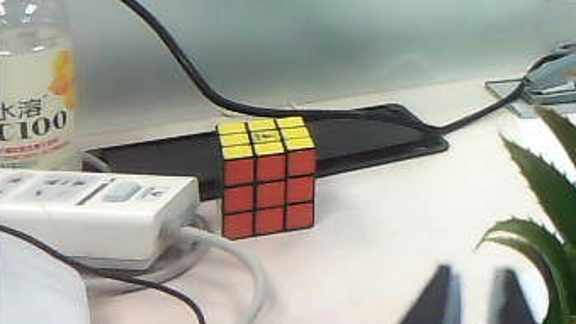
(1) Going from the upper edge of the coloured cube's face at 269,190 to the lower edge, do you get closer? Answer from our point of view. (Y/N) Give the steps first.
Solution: Normal (right, down, forward): [0.17, 0.42, -0.89]
Result: N
